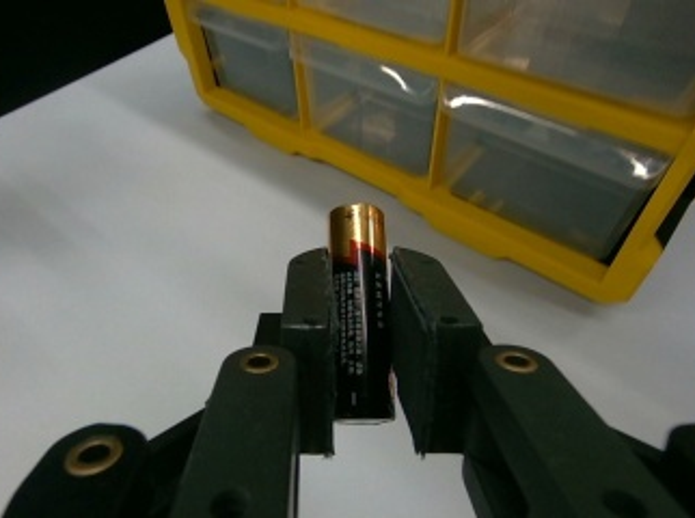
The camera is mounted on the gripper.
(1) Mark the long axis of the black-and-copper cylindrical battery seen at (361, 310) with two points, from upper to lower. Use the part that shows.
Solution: (357, 203) and (366, 422)
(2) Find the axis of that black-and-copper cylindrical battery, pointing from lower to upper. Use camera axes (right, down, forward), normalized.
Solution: (-0.03, -0.90, 0.42)
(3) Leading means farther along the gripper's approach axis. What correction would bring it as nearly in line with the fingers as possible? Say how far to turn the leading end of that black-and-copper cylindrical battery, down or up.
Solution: Turn it 47° down
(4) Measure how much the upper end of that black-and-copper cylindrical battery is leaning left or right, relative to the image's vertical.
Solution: 2° left
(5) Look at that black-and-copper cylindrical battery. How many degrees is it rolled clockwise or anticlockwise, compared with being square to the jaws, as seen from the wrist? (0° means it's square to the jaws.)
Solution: 0°
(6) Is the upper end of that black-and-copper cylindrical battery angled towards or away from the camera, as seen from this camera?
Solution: Away
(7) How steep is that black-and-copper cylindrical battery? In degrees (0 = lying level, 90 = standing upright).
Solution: 16°
